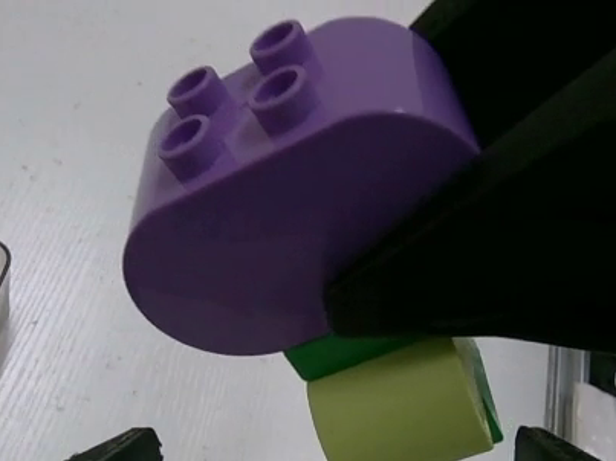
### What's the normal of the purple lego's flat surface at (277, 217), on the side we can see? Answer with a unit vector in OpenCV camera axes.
[0.00, 0.56, -0.83]

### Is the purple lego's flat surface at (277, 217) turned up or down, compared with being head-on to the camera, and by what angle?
33 degrees down

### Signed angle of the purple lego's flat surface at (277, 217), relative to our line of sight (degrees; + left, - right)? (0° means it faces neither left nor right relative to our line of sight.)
2

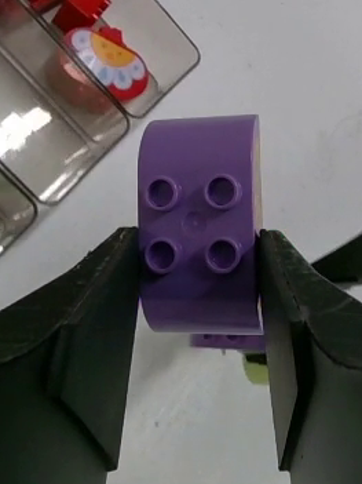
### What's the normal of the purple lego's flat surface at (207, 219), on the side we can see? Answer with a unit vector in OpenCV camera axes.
[-0.21, 0.02, -0.98]

